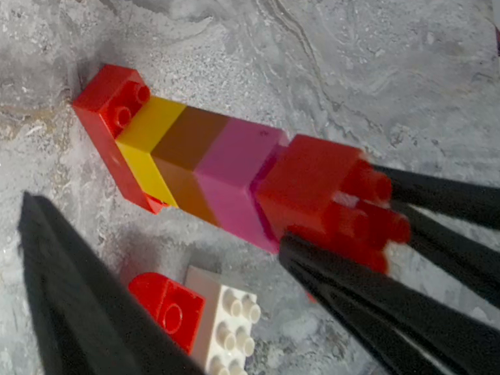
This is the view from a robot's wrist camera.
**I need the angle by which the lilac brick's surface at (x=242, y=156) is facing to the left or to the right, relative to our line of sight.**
to the left by 9 degrees

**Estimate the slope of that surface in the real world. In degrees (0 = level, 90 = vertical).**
81 degrees

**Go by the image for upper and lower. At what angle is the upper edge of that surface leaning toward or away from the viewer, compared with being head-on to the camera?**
away from the viewer by 36 degrees

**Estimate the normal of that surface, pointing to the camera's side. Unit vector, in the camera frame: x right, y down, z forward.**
(-0.12, -0.55, -0.83)

